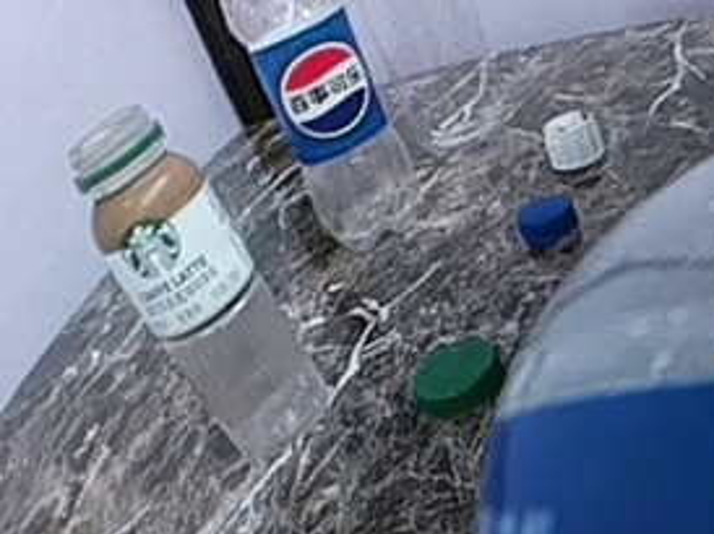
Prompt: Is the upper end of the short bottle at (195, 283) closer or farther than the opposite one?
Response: Closer.

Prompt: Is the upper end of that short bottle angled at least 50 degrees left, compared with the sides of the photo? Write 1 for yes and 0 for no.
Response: 0

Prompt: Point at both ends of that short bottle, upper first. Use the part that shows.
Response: (99, 125) and (297, 434)

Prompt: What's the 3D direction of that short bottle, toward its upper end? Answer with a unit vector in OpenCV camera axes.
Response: x=-0.45, y=-0.80, z=-0.40

